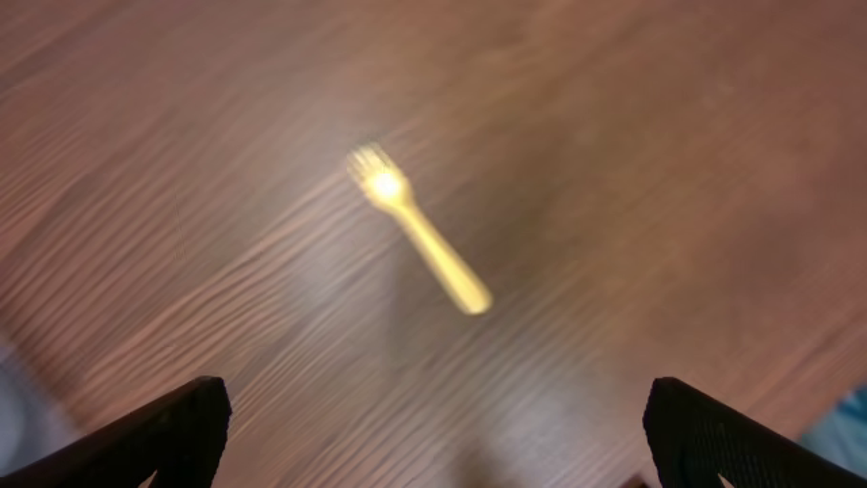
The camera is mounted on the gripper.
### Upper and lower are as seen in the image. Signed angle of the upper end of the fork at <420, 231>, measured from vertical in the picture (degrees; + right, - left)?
-38

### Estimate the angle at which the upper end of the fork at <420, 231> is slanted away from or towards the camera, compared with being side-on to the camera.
0°.

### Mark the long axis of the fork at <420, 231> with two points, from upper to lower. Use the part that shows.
<356, 149> and <482, 313>

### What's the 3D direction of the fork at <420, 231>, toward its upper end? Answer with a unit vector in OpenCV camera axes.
[-0.61, -0.79, -0.04]

